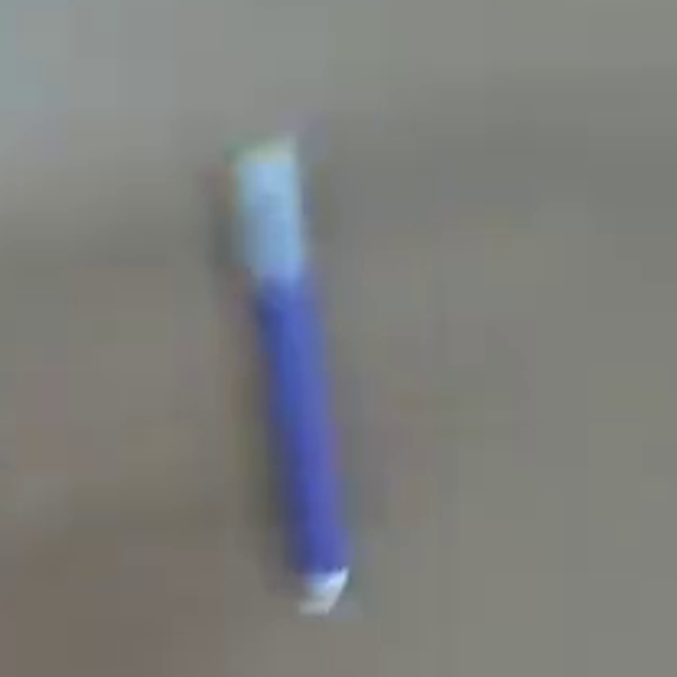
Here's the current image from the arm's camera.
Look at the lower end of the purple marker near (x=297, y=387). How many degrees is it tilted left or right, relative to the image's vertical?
8° right
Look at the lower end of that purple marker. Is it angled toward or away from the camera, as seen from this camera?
away from the camera
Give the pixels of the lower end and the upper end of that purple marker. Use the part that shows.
(x=328, y=612) and (x=263, y=143)
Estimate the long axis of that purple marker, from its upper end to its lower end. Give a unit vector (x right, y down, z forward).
x=0.16, y=0.97, z=0.20
